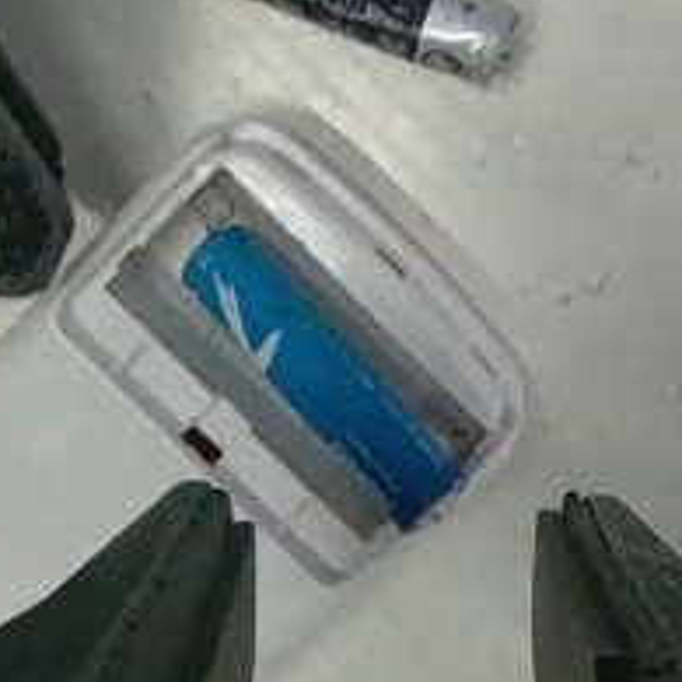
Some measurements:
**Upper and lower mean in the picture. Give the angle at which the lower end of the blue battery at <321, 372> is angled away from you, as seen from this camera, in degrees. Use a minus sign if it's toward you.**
-1

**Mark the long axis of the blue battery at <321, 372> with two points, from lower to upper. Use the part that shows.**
<440, 503> and <203, 241>

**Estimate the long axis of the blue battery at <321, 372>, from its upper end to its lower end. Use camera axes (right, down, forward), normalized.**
x=0.67, y=0.74, z=-0.02

